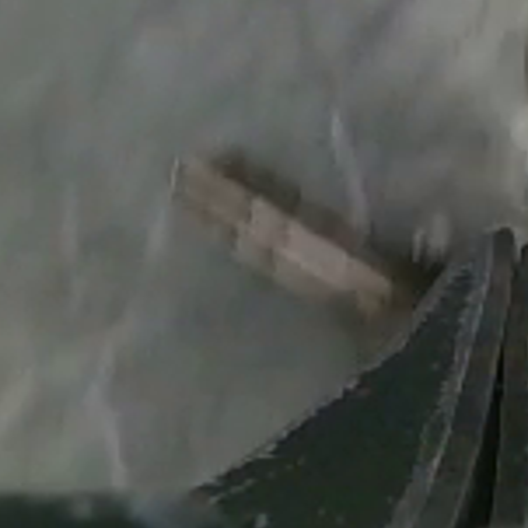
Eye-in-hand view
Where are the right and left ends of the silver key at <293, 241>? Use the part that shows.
<407, 314> and <176, 167>
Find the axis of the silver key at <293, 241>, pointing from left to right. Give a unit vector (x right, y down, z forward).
[0.74, 0.46, 0.49]
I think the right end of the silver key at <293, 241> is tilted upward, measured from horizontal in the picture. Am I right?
No.
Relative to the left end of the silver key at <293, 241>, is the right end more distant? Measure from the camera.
Yes.
